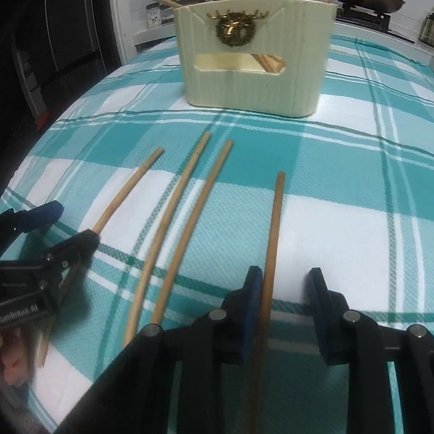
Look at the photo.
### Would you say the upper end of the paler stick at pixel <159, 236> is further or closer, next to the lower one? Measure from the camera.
Further

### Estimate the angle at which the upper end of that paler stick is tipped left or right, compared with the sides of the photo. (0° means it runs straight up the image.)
21 degrees right

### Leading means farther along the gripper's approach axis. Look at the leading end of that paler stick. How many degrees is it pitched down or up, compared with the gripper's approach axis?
41 degrees up

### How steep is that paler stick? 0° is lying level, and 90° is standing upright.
1 degree

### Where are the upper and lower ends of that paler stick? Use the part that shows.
<209, 132> and <128, 347>

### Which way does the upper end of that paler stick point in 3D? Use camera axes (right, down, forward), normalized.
x=0.27, y=-0.83, z=0.49

